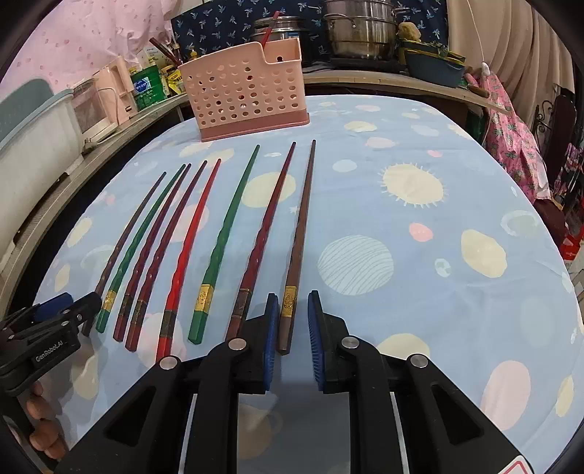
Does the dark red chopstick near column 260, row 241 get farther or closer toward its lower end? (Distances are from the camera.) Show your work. Ends: lower column 231, row 342; upper column 294, row 142
Axis, upper to lower (right, down, forward): x=-0.16, y=0.75, z=-0.65
Result: closer
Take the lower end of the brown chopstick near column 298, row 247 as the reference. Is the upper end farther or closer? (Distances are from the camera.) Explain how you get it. Ends: upper column 314, row 140; lower column 281, row 355
Axis, lower to upper (right, down, forward): x=0.13, y=-0.74, z=0.65
Result: farther
